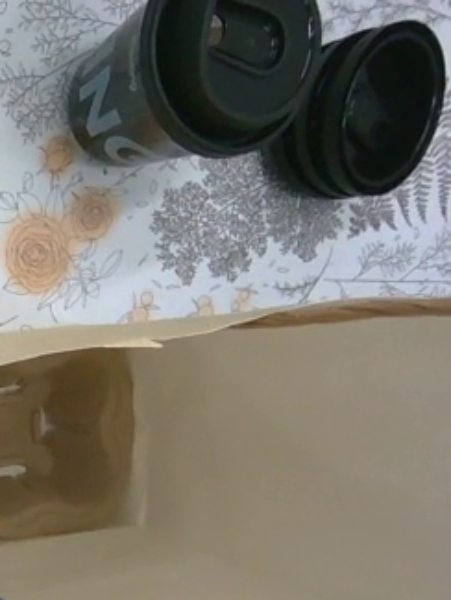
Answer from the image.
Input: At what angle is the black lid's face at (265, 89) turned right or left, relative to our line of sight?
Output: Right by 42°.
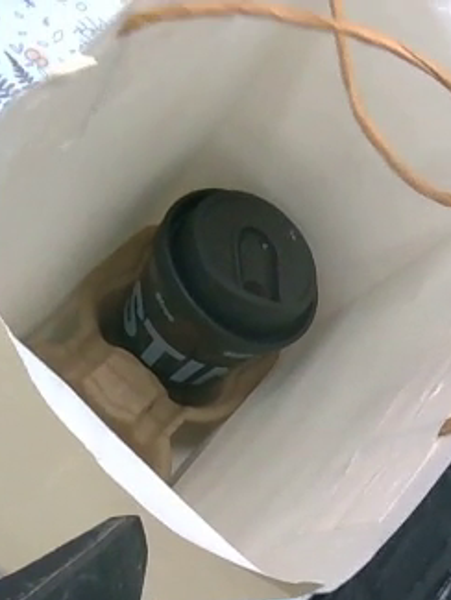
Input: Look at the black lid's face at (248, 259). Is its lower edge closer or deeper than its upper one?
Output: Closer.
